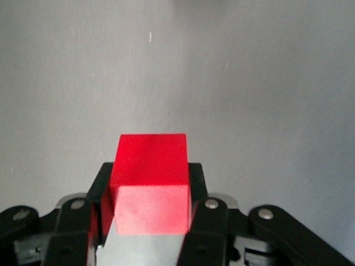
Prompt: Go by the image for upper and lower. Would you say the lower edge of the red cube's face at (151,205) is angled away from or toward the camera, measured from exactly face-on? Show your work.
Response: Normal (right, down, forward): (0.01, 0.59, -0.81)
Result: Away

